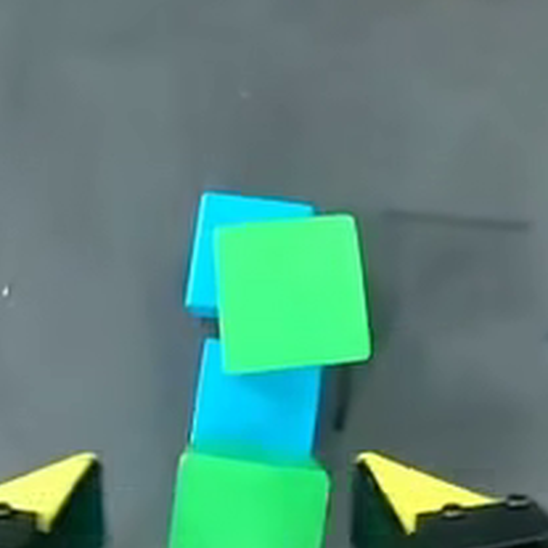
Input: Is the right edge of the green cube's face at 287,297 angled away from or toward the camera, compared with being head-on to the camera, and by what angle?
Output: Away by 3°
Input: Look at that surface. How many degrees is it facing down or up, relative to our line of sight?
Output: Up by 7°
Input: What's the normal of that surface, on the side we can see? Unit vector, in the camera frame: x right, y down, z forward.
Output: (0.03, -0.17, -0.99)
